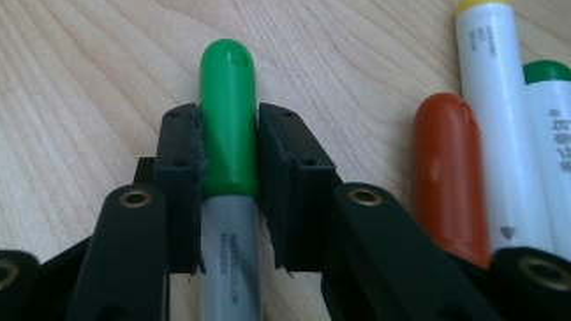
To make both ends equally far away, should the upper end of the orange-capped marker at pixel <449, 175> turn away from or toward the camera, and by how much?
Turn it 16 degrees toward the camera

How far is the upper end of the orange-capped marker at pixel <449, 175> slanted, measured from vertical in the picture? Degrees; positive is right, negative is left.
-6

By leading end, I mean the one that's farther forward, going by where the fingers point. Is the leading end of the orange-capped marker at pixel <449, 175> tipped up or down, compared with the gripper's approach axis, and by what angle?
49 degrees up

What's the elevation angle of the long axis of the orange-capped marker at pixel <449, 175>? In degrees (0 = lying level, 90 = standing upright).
1 degree

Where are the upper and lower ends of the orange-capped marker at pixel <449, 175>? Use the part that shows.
<439, 93> and <459, 263>

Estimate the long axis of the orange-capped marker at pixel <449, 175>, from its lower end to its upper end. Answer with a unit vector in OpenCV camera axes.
x=0.06, y=-0.96, z=0.29

